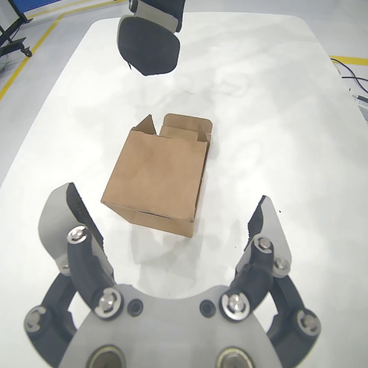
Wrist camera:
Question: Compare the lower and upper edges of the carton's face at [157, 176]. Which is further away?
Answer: The upper edge

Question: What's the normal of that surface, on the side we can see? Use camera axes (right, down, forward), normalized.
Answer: (-0.04, -0.40, -0.92)

